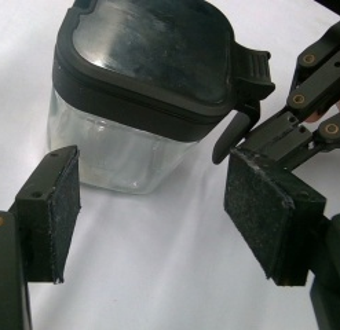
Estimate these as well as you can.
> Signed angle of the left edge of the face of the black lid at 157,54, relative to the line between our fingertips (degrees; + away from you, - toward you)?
-15
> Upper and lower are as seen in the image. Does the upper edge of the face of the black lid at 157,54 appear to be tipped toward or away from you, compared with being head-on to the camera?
Away.
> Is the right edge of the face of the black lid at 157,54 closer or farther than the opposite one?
Farther.
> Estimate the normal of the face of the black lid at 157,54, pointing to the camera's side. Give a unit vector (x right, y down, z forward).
x=0.39, y=-0.41, z=-0.83
